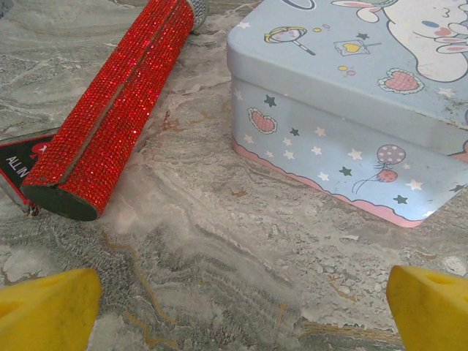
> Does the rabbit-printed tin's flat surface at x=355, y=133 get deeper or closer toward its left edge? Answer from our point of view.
deeper
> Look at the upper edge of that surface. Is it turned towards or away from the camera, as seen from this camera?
towards
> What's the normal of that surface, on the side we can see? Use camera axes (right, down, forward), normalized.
[-0.51, 0.73, -0.46]
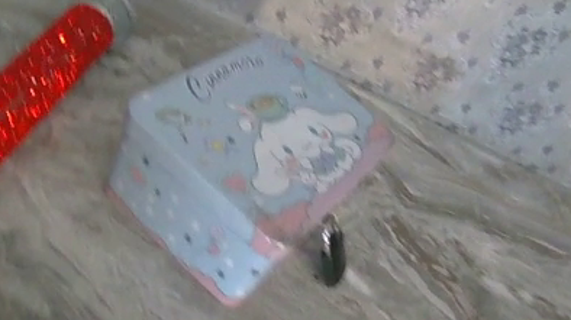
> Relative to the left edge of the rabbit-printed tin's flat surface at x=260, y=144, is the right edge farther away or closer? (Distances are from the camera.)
farther away
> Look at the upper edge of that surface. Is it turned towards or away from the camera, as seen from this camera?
away
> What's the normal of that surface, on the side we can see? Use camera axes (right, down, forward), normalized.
[0.45, -0.65, -0.61]
